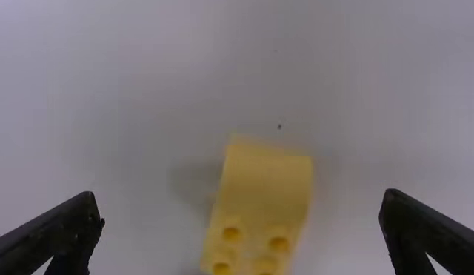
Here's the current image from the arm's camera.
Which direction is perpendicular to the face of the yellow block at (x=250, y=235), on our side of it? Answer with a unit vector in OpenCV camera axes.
(-0.03, 0.40, -0.92)

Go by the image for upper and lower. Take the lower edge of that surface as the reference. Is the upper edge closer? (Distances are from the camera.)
yes

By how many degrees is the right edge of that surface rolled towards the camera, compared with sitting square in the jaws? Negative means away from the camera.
1

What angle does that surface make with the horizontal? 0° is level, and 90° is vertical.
2 degrees

